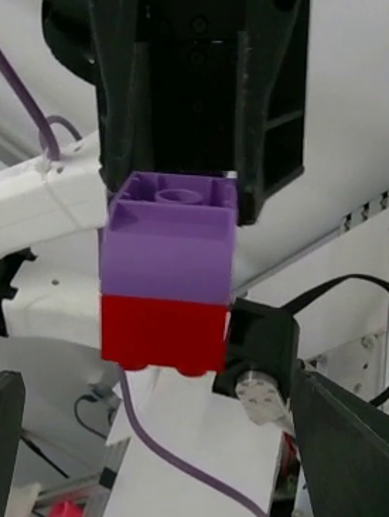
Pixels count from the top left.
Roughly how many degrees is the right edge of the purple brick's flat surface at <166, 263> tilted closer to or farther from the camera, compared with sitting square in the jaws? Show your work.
Normal (right, down, forward): x=-0.05, y=0.12, z=-0.99
Line between the fingertips: x=1.00, y=0.00, z=0.06
Result: 6° closer.
